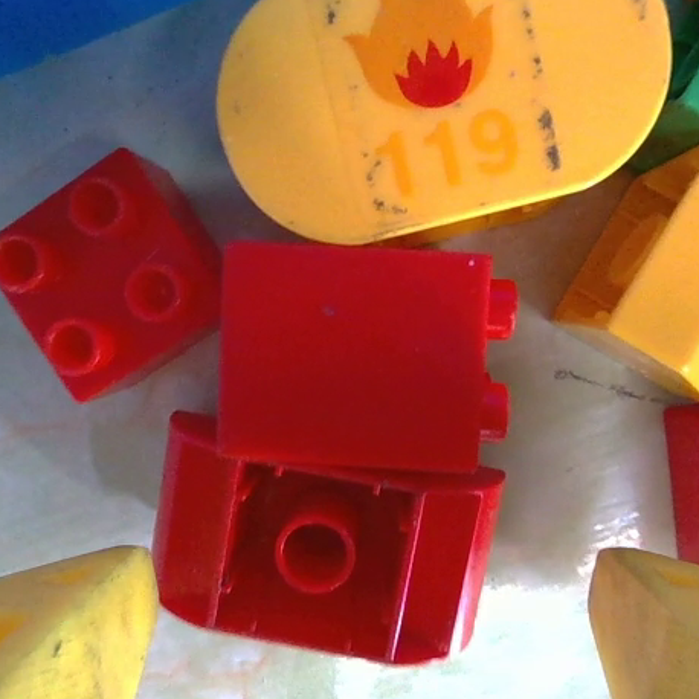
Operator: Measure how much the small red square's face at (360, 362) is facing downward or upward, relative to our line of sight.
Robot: Downward by 6 degrees
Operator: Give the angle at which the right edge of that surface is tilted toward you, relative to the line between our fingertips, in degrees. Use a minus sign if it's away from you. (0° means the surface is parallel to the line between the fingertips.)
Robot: 2
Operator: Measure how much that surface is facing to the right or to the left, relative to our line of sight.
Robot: To the left by 3 degrees
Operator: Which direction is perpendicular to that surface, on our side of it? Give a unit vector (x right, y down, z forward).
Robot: [-0.08, 0.08, -0.99]
